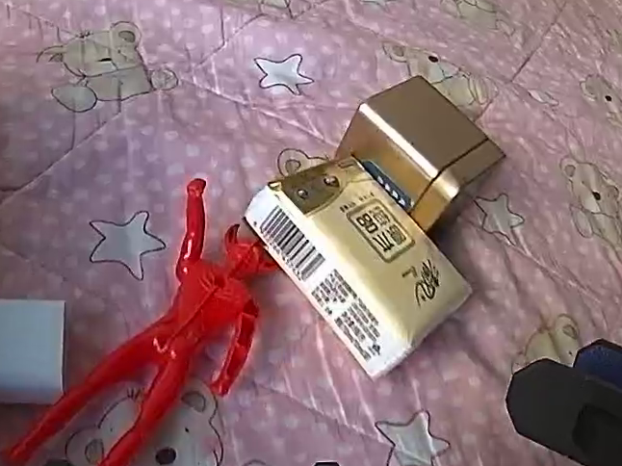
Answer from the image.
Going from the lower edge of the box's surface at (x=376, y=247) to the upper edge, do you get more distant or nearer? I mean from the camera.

More distant.

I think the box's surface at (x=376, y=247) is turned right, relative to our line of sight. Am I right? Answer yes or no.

Yes.

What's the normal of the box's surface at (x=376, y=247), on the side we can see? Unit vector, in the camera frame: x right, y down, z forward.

x=0.47, y=-0.58, z=-0.67

